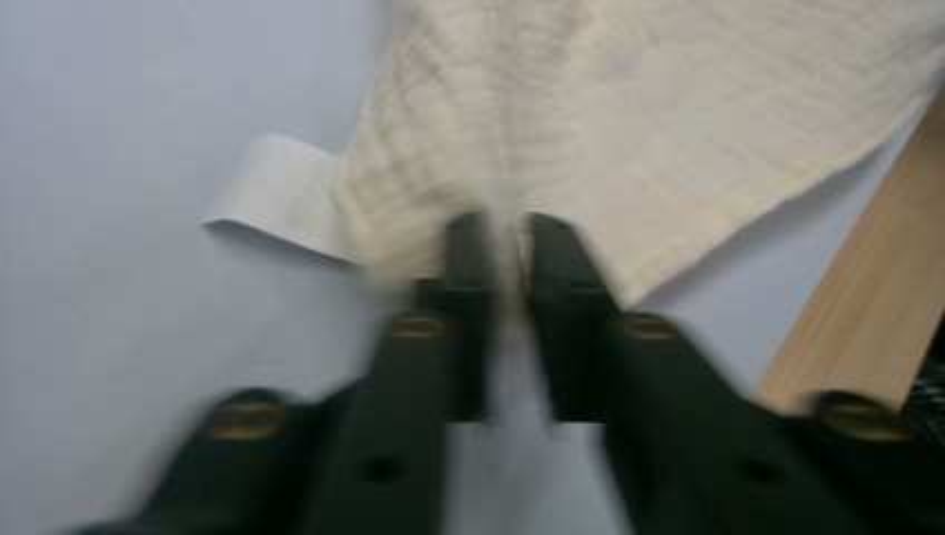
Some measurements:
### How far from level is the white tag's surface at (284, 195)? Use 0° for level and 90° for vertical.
1°.

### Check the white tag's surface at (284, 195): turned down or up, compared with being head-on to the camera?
Up.

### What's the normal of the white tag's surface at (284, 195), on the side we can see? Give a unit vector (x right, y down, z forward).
[0.16, -0.42, -0.89]

